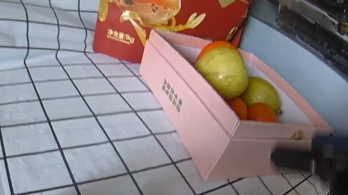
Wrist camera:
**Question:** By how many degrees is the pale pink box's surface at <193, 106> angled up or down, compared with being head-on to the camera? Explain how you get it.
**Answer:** Normal (right, down, forward): [-0.85, -0.07, -0.52]
Result: up by 6 degrees

